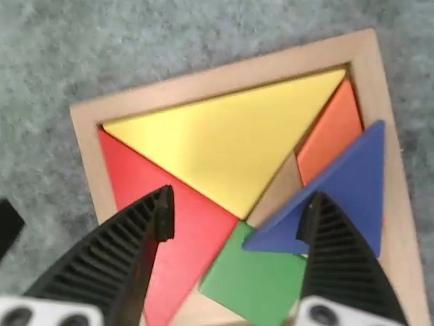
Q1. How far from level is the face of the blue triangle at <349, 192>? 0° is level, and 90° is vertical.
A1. 7°

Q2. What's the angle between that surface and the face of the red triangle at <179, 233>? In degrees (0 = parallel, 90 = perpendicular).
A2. 7°

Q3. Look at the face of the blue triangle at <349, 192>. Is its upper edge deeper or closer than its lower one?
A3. Closer

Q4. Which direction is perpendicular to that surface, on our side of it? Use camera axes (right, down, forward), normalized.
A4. [0.00, 0.22, -0.98]

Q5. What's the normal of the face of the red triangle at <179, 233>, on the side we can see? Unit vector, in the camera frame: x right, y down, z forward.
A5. [-0.11, 0.17, -0.98]

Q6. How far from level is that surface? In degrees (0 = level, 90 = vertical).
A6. 1°

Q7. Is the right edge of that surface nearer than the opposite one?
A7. Yep

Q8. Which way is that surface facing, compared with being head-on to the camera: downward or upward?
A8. Down

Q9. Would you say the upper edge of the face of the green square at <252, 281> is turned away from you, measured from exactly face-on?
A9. Nope

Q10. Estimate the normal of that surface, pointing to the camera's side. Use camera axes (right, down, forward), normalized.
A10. [-0.10, 0.17, -0.98]

